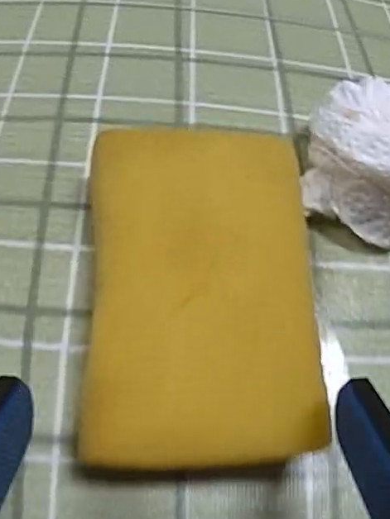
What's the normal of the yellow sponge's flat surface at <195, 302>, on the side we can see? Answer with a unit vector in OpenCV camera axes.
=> x=0.12, y=-0.42, z=-0.90
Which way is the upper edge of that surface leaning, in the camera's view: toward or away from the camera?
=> Away from the camera
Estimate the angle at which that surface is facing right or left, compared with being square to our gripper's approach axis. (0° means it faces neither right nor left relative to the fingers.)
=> 6° right
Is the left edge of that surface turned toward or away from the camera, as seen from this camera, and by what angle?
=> 8° toward the camera
